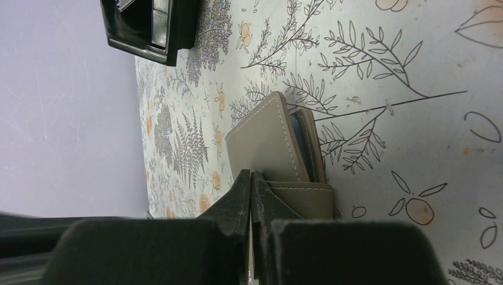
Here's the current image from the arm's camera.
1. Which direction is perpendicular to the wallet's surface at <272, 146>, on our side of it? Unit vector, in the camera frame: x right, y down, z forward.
[-0.85, 0.07, -0.52]
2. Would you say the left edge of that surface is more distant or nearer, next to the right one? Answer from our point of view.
more distant
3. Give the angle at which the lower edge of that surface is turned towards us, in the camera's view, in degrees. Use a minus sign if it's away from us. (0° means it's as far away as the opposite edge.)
-7
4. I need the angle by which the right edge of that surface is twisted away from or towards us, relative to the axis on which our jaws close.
towards us by 58°
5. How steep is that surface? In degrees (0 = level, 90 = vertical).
2°
